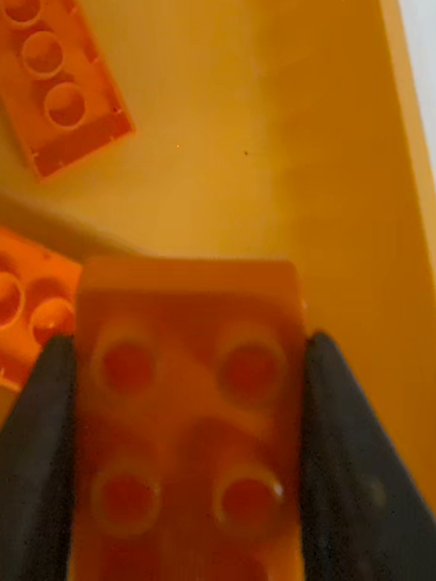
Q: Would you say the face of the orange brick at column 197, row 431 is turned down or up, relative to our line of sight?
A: down
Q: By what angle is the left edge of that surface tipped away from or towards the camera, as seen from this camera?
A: towards by 1°
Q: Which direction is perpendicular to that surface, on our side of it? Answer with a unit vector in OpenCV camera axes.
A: x=0.06, y=0.15, z=-0.99
